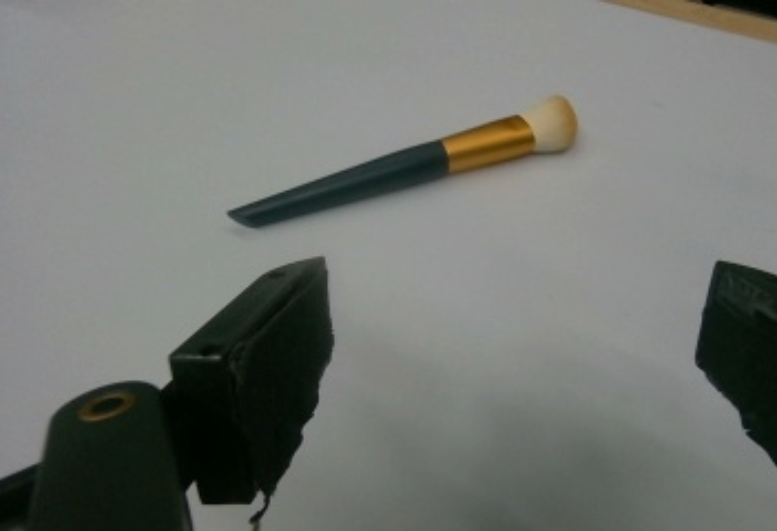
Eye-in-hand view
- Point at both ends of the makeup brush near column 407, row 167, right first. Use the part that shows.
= column 575, row 117 and column 232, row 221
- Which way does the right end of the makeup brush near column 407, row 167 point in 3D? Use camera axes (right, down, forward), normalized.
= [0.94, -0.34, 0.11]
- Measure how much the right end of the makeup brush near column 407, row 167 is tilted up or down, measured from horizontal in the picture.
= 17° up
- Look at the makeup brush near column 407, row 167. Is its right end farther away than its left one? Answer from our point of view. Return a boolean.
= true
